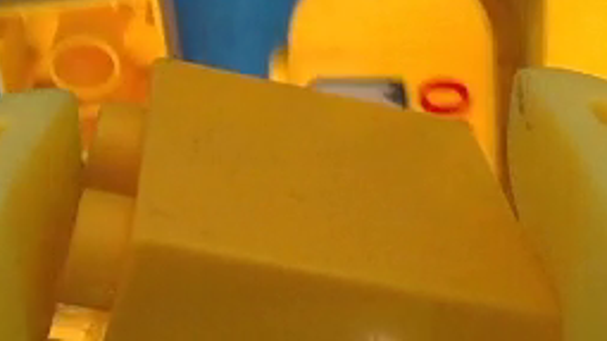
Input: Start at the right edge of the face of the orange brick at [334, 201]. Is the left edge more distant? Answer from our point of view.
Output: no
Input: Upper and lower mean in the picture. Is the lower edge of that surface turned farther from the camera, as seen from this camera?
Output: no
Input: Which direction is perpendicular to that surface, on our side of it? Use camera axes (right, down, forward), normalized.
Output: [0.23, -0.81, -0.54]
